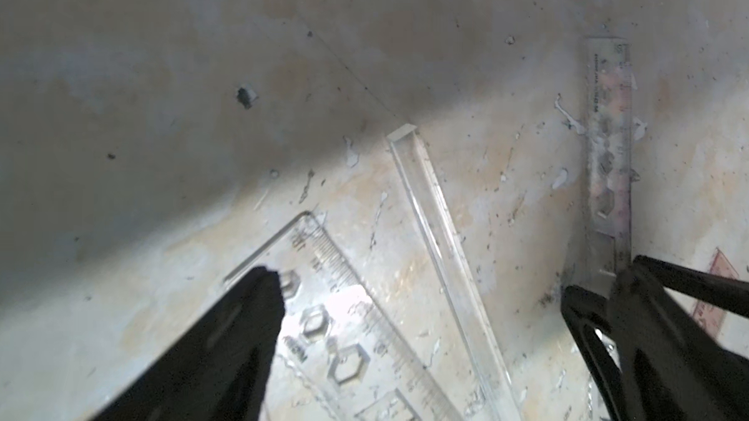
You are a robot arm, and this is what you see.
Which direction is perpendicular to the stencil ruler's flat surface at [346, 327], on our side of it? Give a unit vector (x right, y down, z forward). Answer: x=0.33, y=0.29, z=-0.90
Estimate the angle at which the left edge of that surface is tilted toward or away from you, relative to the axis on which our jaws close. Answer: 29 degrees toward.
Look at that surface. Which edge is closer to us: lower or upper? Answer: Upper.
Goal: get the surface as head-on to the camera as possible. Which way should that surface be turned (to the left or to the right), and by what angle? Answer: Turn it 19 degrees left.
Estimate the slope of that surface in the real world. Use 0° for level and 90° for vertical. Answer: 0 degrees.
